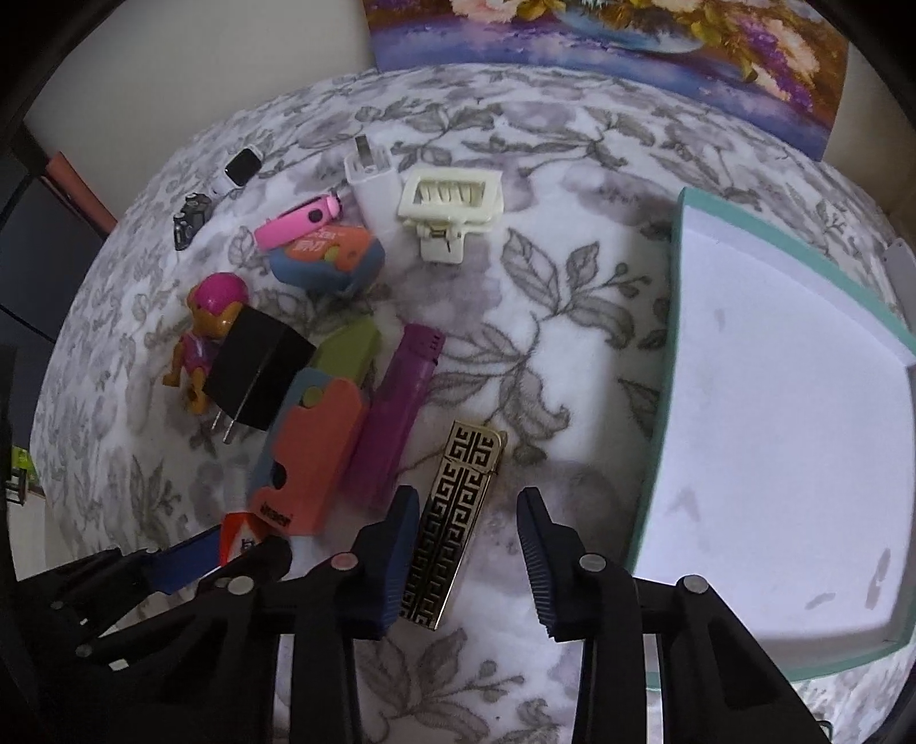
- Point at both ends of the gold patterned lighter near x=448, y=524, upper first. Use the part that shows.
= x=480, y=423 and x=415, y=625
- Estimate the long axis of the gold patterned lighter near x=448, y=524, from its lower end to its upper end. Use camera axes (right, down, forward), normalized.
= x=0.30, y=-0.90, z=0.31
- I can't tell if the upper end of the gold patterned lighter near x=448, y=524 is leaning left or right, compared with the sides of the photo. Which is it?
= right
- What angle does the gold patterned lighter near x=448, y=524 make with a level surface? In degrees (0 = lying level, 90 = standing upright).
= 0°
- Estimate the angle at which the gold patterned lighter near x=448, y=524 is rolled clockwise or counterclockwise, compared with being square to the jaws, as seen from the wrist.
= 20° clockwise
